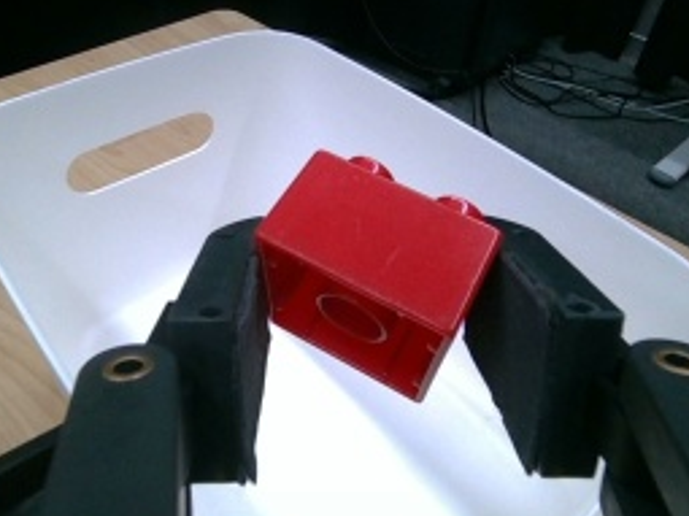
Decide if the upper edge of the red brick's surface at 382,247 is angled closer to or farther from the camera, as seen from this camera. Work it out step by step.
Normal (right, down, forward): [0.05, -0.51, -0.86]
Result: farther

